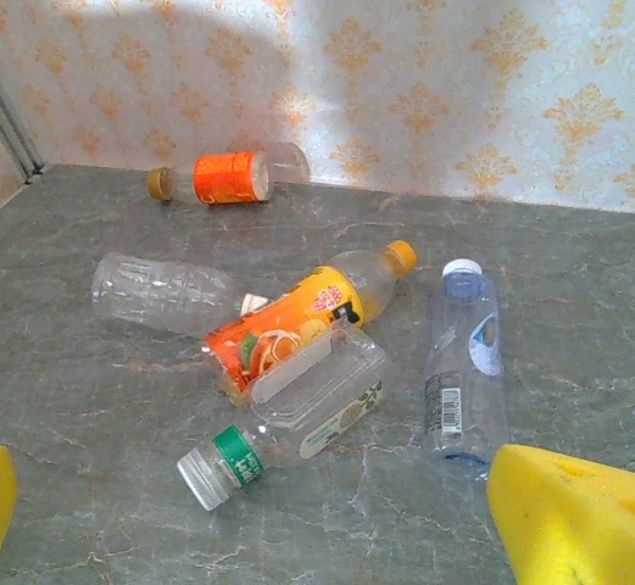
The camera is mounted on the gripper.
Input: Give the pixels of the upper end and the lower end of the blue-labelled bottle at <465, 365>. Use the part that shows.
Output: <466, 258> and <463, 477>
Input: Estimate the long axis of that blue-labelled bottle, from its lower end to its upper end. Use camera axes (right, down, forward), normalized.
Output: x=0.21, y=-0.69, z=0.69
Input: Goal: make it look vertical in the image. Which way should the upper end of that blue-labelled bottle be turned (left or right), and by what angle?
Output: Turn it 1° left.
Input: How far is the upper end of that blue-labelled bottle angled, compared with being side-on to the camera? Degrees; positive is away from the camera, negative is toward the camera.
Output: 40
